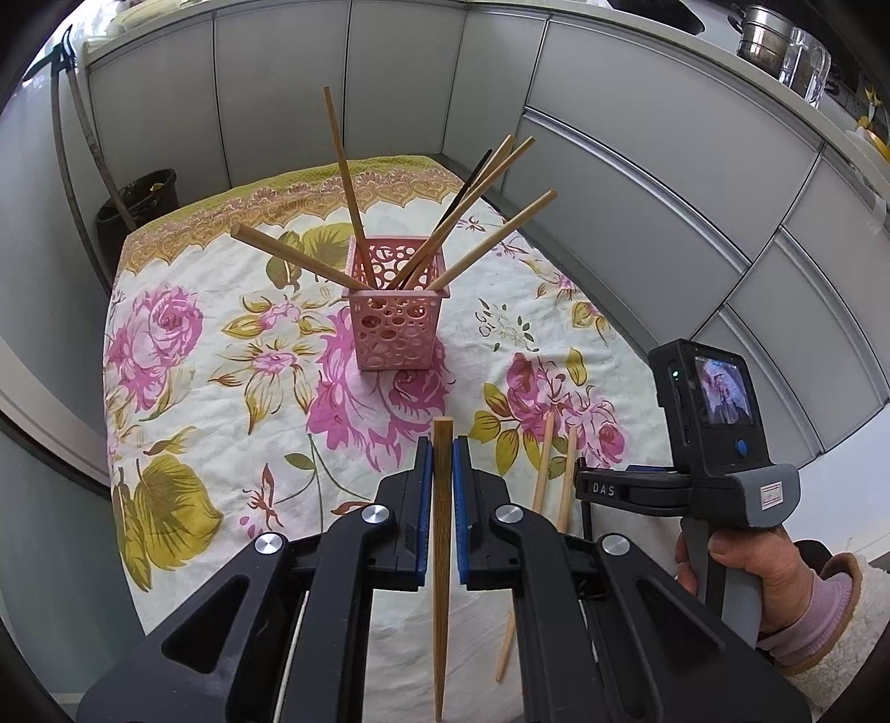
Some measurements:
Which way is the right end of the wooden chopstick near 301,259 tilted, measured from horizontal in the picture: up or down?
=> Down.
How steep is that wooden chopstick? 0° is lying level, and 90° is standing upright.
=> 50°.
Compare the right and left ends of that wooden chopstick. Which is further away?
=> The right end.
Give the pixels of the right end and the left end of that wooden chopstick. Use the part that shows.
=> 371,292 and 231,227
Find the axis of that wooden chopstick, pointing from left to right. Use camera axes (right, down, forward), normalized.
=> [0.29, 0.06, 0.95]
